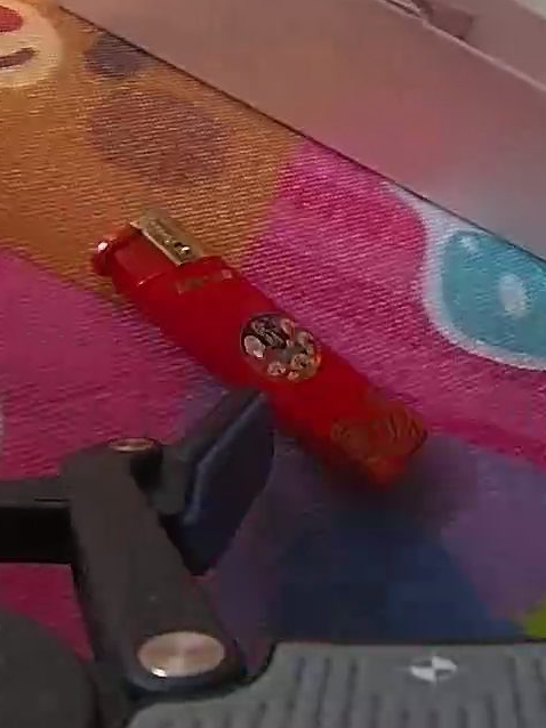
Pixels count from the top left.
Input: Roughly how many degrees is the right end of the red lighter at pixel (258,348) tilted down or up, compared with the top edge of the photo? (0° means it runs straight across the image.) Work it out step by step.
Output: Ends: right (409,460); left (112,230)
Result: down by 38 degrees
